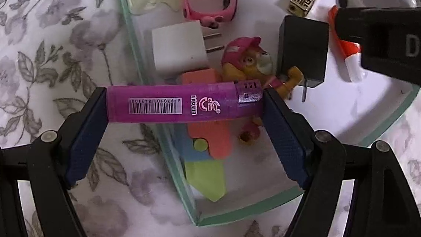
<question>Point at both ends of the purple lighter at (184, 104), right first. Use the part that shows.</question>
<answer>(263, 98) and (105, 104)</answer>
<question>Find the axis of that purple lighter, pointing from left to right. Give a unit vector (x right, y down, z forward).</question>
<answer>[0.99, -0.06, 0.12]</answer>
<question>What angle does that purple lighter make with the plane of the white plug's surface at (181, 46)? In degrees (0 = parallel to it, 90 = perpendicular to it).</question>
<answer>9 degrees.</answer>
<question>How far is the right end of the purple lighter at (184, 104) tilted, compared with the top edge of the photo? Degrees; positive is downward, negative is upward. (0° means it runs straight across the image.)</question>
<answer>-2</answer>
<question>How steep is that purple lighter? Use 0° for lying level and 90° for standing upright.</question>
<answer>9 degrees.</answer>
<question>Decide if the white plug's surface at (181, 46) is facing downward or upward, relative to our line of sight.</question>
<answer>Upward.</answer>
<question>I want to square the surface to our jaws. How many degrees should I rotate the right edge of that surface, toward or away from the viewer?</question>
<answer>Turn it away from the viewer by 10 degrees.</answer>
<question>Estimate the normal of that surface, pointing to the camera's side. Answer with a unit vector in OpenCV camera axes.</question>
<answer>[-0.04, -0.12, -0.99]</answer>
